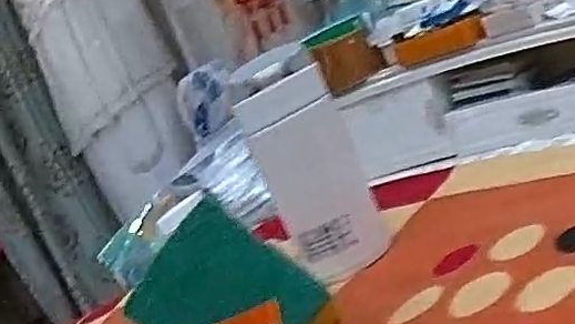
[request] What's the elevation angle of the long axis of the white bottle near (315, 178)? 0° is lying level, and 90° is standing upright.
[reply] 88°
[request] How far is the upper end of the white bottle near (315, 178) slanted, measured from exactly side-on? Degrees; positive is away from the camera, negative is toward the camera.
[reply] -8
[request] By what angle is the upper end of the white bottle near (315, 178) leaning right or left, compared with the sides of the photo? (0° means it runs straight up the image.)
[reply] 25° left
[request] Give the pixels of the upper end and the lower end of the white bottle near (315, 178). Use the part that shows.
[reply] (271, 84) and (361, 272)
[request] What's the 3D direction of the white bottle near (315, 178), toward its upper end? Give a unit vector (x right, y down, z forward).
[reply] (-0.46, -0.88, -0.10)
